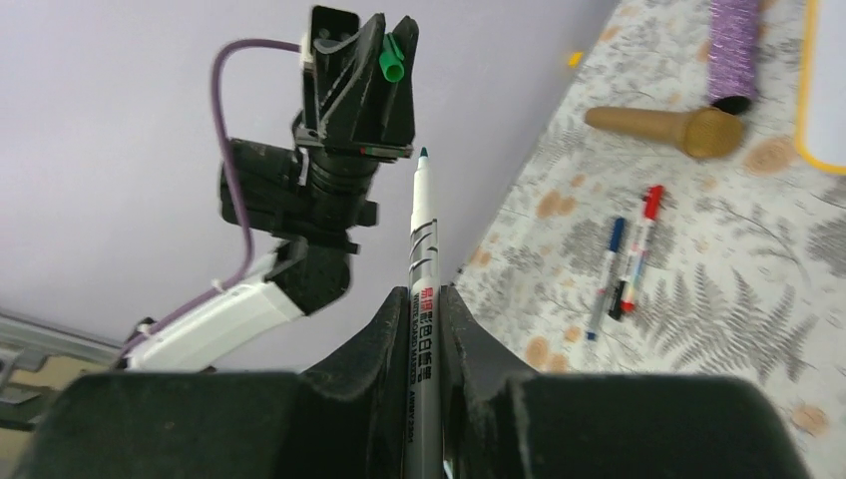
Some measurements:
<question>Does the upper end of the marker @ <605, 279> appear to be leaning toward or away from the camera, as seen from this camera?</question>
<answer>Away from the camera</answer>
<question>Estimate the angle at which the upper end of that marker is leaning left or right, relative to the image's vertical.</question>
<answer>13 degrees right</answer>
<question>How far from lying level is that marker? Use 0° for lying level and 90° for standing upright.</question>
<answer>4 degrees</answer>
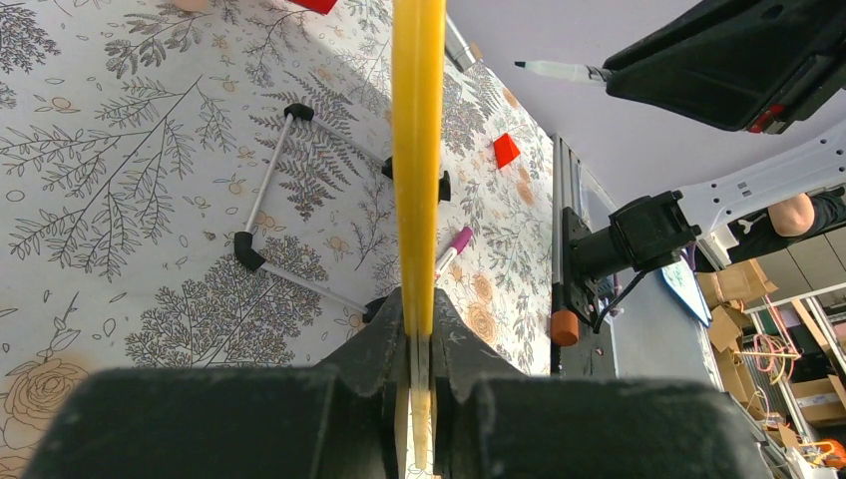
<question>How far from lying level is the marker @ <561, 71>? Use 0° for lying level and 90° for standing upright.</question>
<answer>39 degrees</answer>
